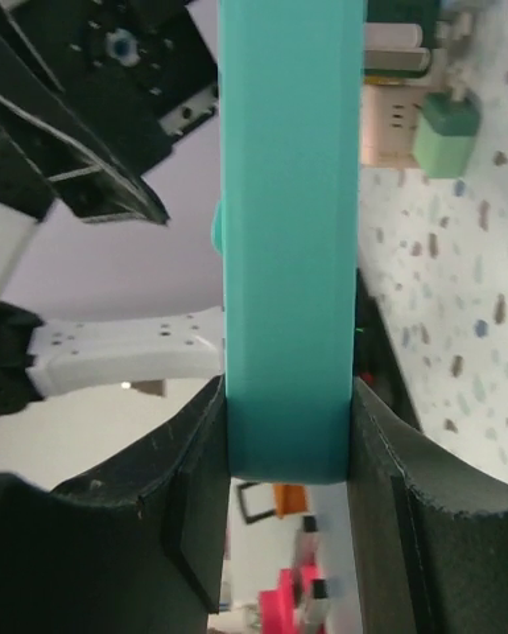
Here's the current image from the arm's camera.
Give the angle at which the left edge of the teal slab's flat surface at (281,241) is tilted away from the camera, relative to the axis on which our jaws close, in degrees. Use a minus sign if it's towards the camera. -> -1
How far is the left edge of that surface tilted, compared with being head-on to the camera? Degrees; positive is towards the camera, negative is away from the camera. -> -1
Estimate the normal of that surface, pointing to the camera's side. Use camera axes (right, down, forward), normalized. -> (-0.07, 0.14, -0.99)
